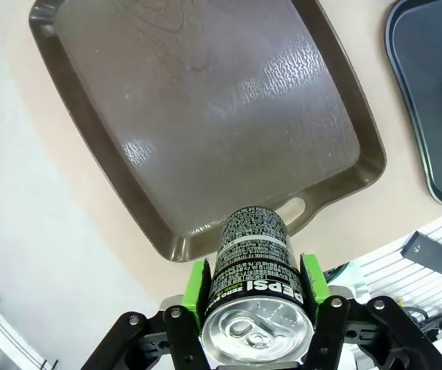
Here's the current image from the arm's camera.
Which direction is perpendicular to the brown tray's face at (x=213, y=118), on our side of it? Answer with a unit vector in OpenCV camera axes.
(-0.15, 0.39, -0.91)
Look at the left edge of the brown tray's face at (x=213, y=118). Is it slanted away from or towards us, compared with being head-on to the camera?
away
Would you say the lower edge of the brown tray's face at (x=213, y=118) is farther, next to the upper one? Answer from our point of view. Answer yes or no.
yes
